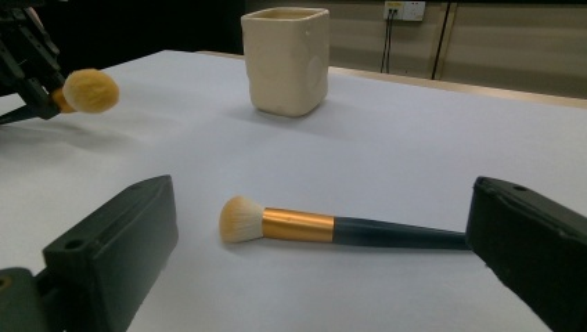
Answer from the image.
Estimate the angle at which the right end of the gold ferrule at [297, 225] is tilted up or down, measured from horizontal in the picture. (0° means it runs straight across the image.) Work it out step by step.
Ends: right [332, 229]; left [262, 221]
Result: 6 degrees down

